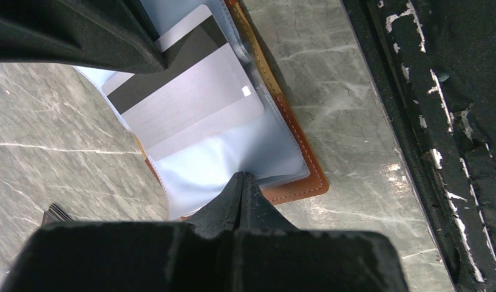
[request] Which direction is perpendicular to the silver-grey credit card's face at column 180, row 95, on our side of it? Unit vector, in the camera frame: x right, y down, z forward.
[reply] [-0.30, 0.44, -0.84]
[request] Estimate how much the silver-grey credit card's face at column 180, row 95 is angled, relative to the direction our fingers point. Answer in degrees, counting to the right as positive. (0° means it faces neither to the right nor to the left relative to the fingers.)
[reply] -17
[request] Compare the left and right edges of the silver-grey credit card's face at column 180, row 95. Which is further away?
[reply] the left edge
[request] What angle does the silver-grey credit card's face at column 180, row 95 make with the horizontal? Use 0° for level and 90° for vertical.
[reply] 6°
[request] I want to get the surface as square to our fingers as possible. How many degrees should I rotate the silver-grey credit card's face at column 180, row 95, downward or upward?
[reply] turn it downward by 23°
